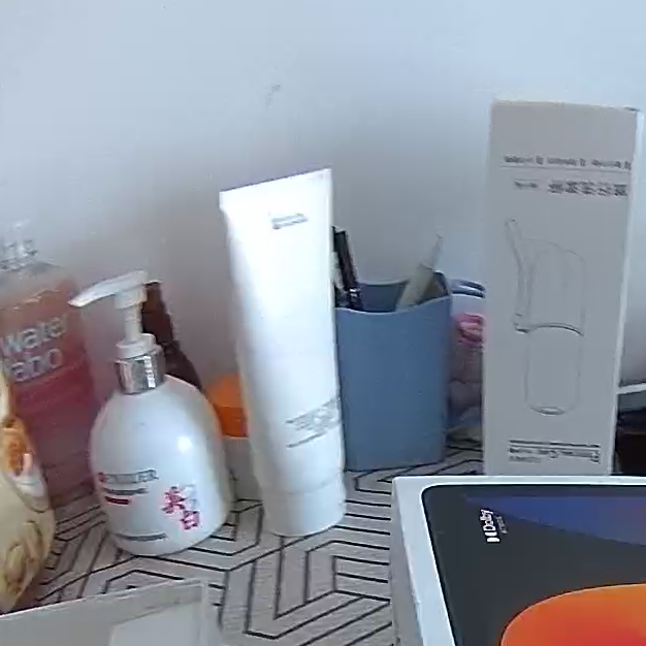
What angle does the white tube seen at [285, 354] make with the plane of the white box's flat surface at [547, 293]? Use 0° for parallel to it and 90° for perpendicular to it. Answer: 5°
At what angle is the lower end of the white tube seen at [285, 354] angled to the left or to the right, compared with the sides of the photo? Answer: Right by 4°
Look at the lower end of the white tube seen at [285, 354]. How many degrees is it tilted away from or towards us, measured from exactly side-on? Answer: Away by 15°
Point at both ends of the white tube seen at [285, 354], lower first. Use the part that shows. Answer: [304, 534] and [279, 174]
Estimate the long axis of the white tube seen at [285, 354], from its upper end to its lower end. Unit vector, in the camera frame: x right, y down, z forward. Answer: x=0.07, y=0.98, z=0.21
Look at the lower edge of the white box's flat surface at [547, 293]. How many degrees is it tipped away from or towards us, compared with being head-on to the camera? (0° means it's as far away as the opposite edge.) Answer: Away by 15°
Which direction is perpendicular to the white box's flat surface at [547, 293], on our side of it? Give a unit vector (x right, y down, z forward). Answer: x=-0.34, y=0.30, z=-0.89
